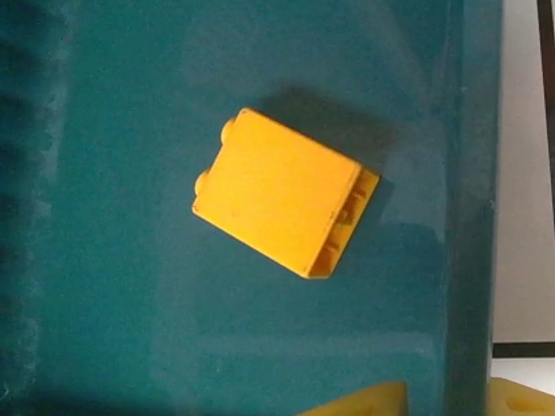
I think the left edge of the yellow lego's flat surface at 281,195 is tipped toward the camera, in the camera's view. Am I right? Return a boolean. false
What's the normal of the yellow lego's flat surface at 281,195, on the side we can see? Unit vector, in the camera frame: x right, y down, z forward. [-0.43, -0.13, -0.89]
